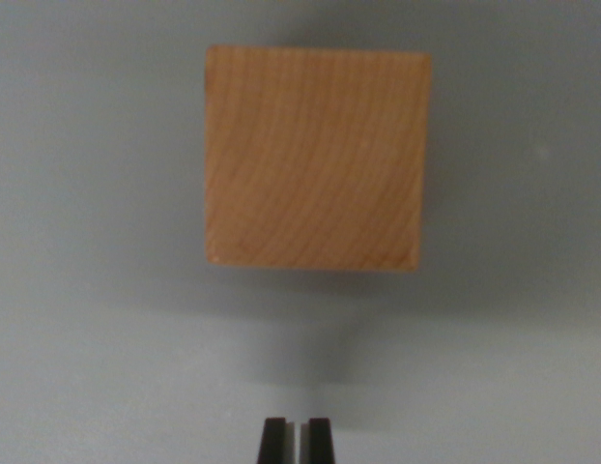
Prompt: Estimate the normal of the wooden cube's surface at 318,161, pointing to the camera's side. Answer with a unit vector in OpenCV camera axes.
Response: x=-0.01, y=0.10, z=-0.99

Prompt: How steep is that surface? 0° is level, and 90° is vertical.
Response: 0°

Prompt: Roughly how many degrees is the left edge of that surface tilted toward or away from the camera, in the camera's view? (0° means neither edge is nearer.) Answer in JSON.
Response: {"direction": "toward", "degrees": 1}

